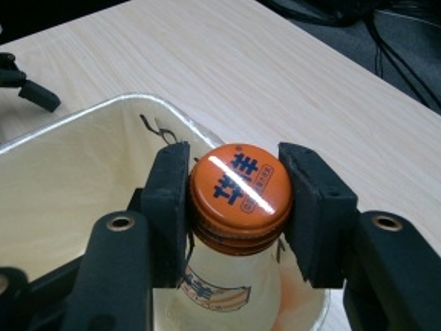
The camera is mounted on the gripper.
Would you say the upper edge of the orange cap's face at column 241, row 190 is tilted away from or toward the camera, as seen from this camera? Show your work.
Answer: Normal (right, down, forward): x=0.10, y=-0.62, z=-0.78
Result: away
